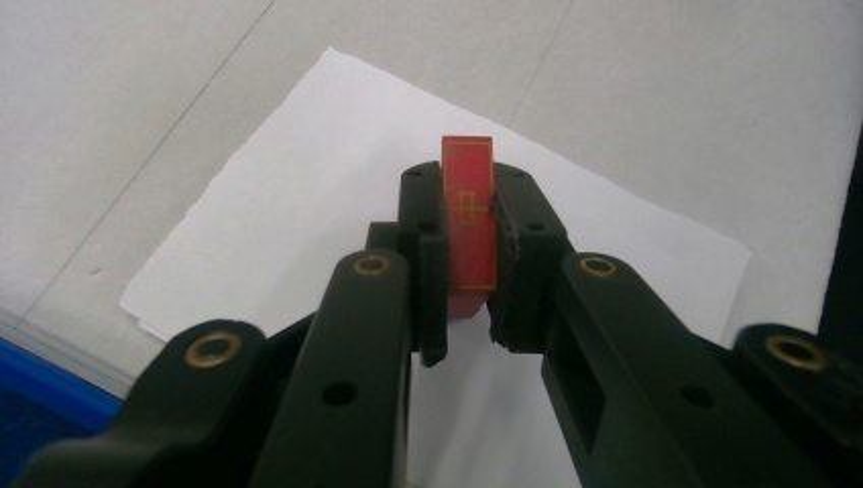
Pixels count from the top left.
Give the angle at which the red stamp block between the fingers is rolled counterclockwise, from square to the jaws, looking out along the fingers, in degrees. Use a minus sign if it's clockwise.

3

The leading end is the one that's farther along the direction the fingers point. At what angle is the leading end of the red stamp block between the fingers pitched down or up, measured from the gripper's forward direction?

62 degrees up.

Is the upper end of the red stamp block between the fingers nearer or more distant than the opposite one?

More distant.

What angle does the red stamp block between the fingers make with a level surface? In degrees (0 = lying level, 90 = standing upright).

6 degrees.

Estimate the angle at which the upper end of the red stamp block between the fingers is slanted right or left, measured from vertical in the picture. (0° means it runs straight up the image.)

3 degrees left.

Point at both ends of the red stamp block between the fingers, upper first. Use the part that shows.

(465,134) and (475,318)

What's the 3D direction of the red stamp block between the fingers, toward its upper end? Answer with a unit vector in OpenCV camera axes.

(-0.04, -0.98, 0.18)

